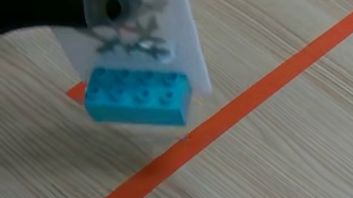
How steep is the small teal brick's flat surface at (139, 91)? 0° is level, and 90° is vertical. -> 7 degrees.
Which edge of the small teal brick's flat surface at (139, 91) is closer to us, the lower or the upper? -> Lower.
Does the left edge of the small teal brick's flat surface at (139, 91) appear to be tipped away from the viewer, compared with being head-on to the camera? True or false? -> True.
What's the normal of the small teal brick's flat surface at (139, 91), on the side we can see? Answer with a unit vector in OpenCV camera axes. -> (-0.25, -0.61, -0.75)
